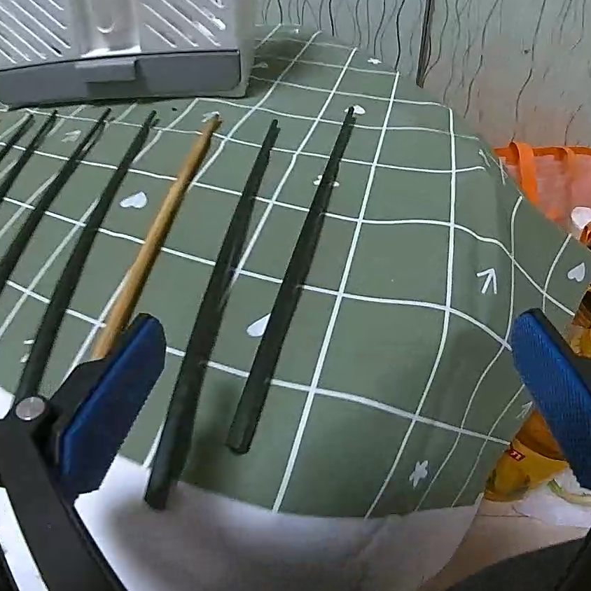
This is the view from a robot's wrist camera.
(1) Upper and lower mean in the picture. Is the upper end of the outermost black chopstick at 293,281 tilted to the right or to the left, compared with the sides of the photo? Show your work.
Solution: Ends: upper 353,109; lower 234,452
Result: right
